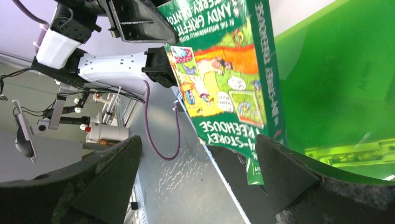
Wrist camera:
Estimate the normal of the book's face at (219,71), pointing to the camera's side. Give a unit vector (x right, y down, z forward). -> x=-0.69, y=0.50, z=-0.52
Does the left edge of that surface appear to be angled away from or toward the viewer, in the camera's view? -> Away
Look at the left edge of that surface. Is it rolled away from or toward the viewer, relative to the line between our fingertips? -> Away
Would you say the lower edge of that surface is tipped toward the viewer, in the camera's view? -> Nope
